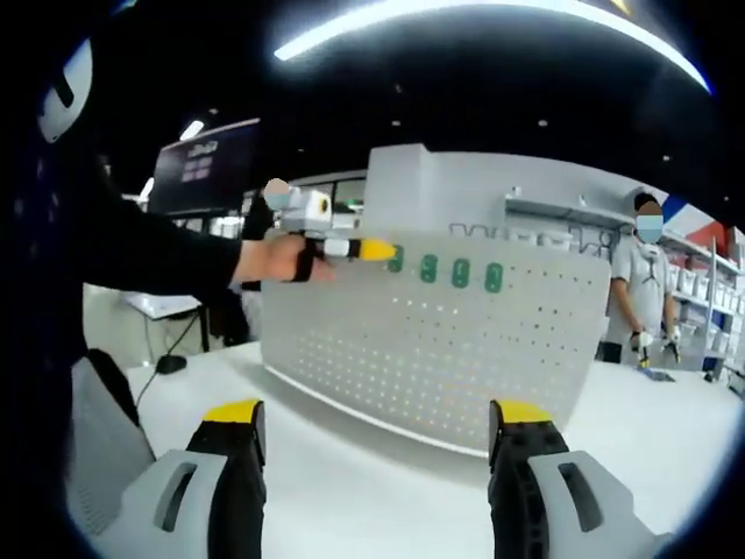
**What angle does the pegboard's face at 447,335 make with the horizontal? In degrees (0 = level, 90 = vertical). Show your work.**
Normal (right, down, forward): (-0.48, 0.02, -0.87)
Up: (0.11, -0.99, -0.09)
Result: 90 degrees.

